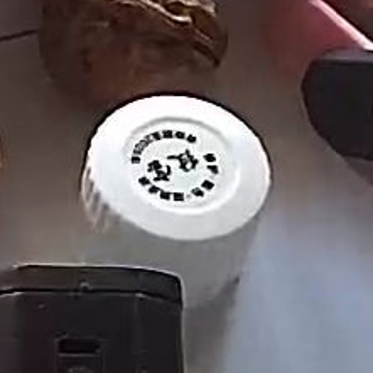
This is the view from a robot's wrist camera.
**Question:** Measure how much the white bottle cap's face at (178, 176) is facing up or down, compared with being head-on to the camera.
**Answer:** 37 degrees up

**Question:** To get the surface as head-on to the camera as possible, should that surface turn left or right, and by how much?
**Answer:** turn it 11 degrees left

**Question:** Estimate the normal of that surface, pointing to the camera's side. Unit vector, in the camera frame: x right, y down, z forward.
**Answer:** (0.17, -0.58, -0.80)

